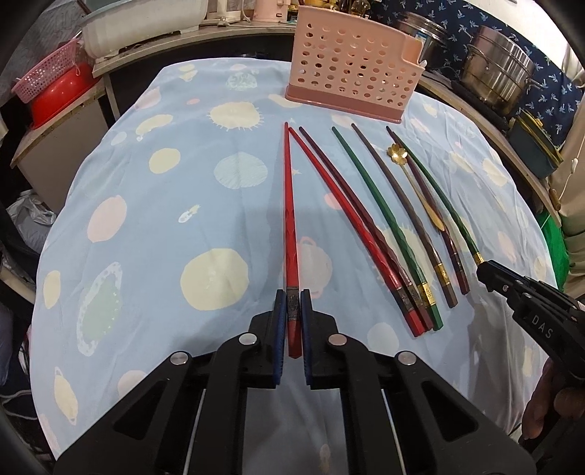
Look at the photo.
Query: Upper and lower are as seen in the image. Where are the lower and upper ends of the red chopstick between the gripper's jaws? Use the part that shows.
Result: <295, 358> and <286, 122>
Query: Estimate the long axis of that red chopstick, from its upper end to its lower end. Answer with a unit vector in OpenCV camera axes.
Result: [0.04, 0.80, -0.60]
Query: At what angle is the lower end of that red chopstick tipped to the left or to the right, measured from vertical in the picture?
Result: 2 degrees to the right
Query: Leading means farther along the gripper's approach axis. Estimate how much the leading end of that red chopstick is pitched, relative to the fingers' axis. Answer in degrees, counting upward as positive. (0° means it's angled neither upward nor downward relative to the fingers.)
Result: 38
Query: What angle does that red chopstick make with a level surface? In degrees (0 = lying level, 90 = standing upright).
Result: 6 degrees
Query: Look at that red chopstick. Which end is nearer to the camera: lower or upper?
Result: the lower end
